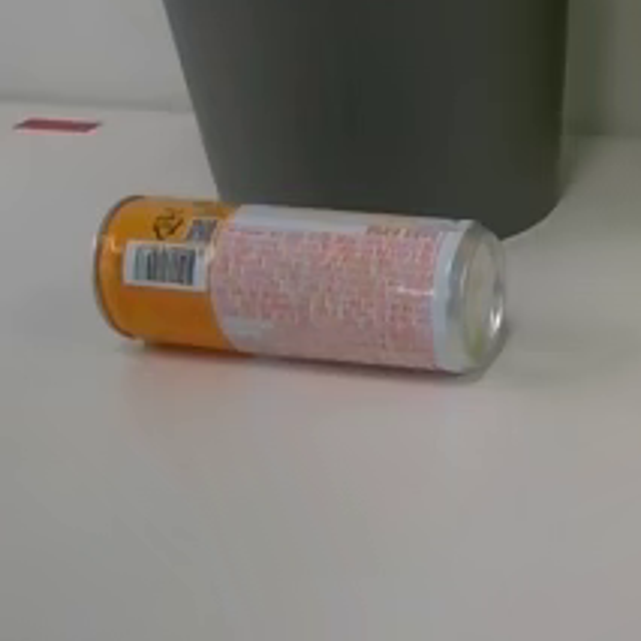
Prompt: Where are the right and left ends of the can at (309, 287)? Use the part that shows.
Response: (504, 309) and (93, 263)

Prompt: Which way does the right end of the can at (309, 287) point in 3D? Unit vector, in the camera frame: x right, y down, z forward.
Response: x=0.89, y=0.10, z=-0.44

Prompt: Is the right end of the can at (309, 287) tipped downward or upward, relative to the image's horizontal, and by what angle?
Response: 6° down

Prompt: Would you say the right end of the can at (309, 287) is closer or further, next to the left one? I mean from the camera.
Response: closer

